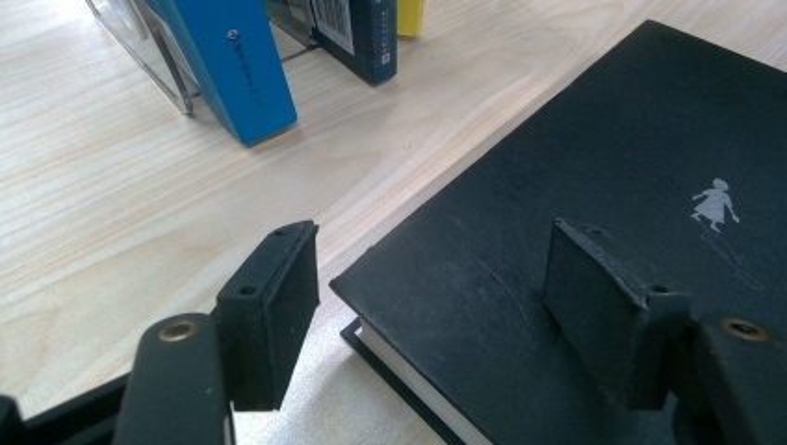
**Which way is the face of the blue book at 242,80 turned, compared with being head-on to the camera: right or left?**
Right

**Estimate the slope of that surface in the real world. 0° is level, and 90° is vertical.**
86 deg

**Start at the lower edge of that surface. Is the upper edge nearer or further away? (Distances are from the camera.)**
Nearer

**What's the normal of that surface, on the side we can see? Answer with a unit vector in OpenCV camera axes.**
(0.51, 0.68, -0.52)

